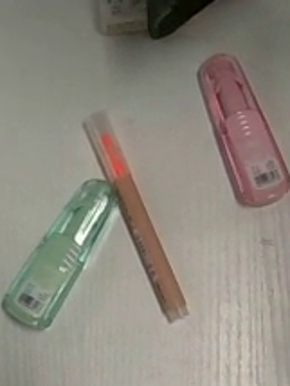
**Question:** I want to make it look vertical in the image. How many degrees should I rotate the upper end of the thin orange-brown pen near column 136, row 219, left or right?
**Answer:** Turn it right by 23 degrees.

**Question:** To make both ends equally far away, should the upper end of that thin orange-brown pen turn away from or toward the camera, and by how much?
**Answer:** Turn it toward the camera by 16 degrees.

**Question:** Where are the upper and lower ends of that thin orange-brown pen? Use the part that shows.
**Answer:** column 92, row 114 and column 179, row 319

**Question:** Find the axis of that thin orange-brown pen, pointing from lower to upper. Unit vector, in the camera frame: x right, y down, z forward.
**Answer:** [-0.38, -0.87, 0.30]

